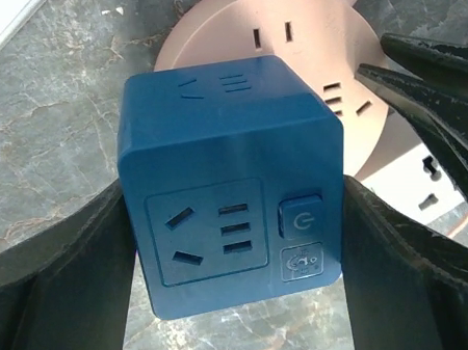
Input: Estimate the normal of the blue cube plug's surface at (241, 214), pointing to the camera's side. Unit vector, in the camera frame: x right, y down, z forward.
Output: (0.15, 0.48, -0.86)
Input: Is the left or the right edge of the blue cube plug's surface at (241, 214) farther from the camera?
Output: the right edge
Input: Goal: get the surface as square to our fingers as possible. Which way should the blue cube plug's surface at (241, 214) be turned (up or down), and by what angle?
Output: turn it down by 27 deg
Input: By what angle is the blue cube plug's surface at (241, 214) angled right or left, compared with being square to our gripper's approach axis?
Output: right by 11 deg
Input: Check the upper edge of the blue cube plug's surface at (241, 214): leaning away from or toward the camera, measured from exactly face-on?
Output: toward the camera
